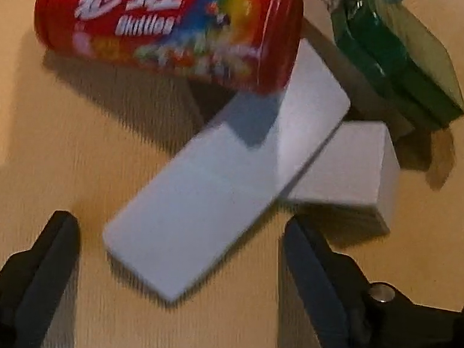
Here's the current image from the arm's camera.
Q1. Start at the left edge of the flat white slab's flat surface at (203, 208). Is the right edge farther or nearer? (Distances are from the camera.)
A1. farther

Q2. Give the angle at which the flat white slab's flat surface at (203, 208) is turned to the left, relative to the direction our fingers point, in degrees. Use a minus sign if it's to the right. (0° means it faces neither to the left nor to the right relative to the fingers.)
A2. -4

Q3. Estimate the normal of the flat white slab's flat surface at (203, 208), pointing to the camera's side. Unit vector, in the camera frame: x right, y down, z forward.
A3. [0.22, -0.04, -0.97]

